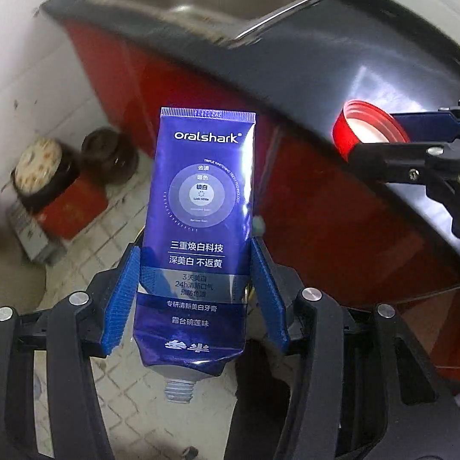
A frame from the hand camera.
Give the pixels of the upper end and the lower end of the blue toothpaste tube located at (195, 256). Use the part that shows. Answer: (209, 108) and (180, 402)
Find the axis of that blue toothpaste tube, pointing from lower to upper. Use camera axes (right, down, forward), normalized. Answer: [0.06, -0.98, 0.21]
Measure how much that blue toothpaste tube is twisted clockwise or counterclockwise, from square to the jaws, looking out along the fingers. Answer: Clockwise by 7°
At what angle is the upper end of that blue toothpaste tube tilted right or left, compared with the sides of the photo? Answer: Right by 6°
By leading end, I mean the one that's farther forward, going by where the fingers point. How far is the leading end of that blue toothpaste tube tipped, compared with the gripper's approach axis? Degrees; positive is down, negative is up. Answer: -53
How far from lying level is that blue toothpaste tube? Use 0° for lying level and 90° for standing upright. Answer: 5°
